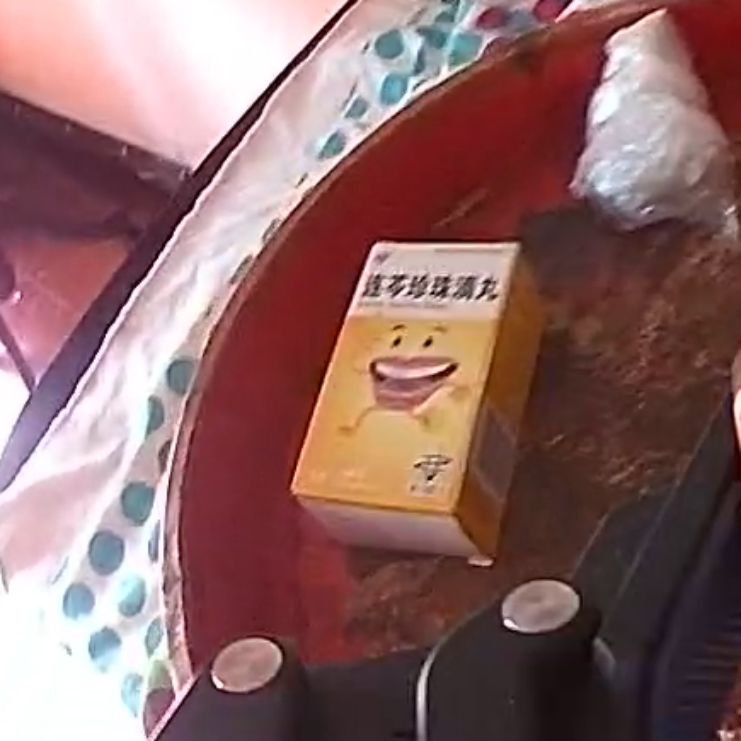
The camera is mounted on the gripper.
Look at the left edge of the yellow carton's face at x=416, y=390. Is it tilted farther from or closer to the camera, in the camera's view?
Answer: Farther.
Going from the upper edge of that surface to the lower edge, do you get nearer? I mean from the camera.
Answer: Yes.
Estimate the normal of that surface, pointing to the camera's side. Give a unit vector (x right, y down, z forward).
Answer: x=-0.42, y=-0.53, z=-0.73
